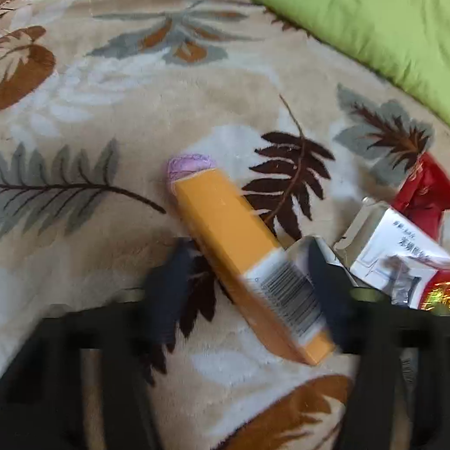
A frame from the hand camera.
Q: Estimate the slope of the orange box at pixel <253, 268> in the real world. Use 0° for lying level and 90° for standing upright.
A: 6°
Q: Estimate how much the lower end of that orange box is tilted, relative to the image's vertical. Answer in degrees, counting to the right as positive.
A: 32
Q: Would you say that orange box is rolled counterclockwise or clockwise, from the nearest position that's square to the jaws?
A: Counterclockwise
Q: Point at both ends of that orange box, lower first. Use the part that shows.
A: <317, 363> and <194, 169>
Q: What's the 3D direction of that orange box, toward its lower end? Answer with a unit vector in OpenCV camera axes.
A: x=0.51, y=0.86, z=-0.01
